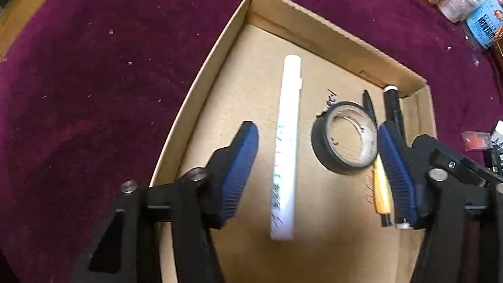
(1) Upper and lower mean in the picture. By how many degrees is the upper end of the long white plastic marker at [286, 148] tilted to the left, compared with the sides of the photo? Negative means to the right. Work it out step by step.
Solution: Ends: upper [293, 54]; lower [281, 240]
Result: -4
